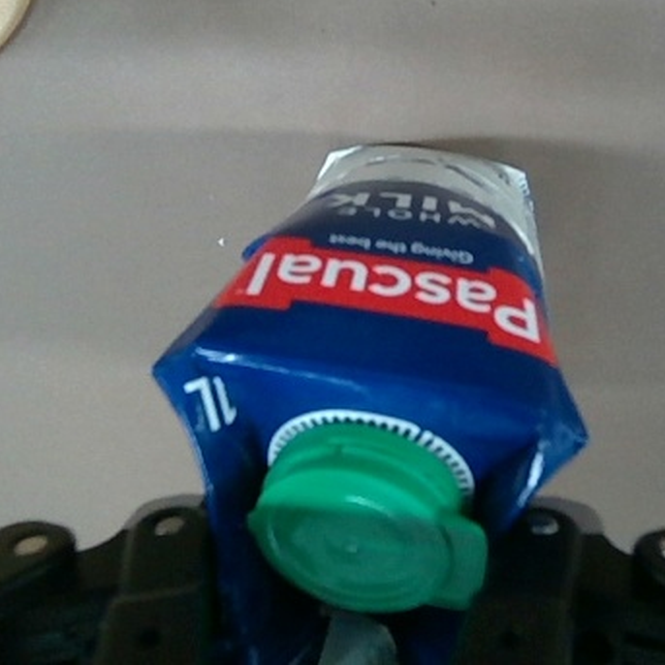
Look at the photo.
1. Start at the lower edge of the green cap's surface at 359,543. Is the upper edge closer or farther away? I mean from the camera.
closer
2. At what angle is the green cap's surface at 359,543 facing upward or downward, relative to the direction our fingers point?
down by 19°
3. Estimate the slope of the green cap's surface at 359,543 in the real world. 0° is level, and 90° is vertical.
9°
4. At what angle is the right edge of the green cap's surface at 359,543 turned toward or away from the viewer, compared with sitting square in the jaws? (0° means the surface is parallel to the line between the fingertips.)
toward by 8°
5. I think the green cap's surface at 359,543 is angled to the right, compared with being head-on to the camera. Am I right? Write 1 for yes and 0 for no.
0
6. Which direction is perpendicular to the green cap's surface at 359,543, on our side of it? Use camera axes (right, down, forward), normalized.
(-0.23, 0.54, -0.81)
